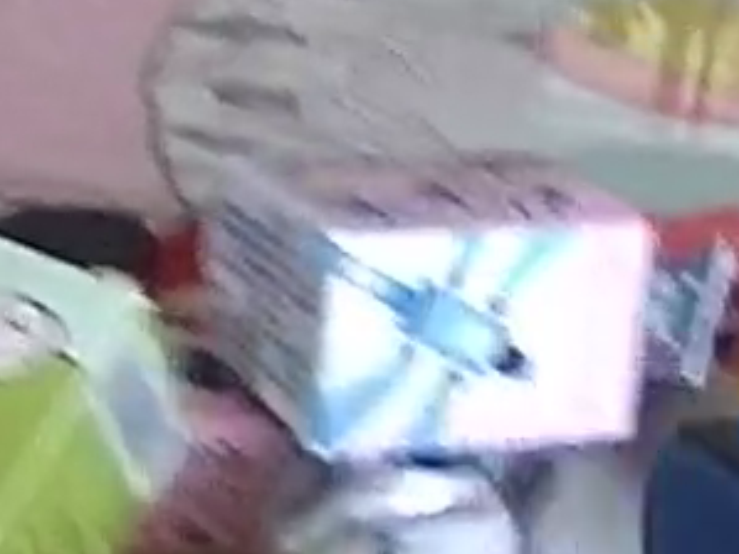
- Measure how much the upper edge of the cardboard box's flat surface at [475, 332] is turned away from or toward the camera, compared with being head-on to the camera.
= 15 deg toward.
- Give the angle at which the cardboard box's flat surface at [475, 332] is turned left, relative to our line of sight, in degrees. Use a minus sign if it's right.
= -25
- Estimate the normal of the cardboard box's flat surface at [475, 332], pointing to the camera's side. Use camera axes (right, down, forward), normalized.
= x=0.36, y=0.22, z=-0.91
